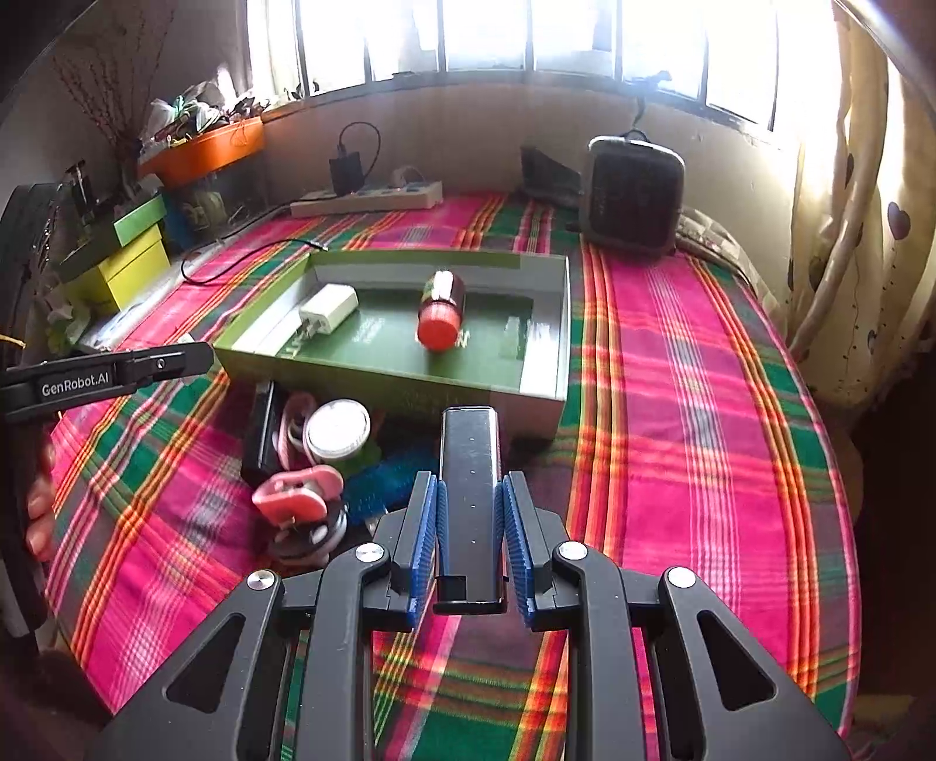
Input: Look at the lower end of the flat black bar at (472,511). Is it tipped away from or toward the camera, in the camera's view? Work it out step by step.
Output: Ends: lower (472,614); upper (472,407)
Axis, upper to lower (right, down, forward): [0.00, 0.77, -0.64]
Result: Toward.
